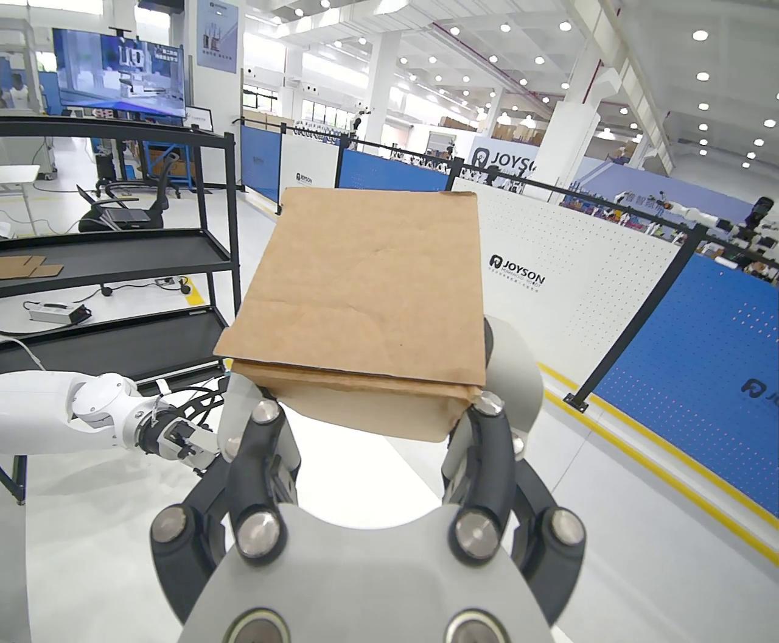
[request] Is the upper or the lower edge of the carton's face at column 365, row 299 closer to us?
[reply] The lower edge
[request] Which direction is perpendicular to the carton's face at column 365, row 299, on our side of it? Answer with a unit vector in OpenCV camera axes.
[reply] [-0.03, -0.43, -0.90]
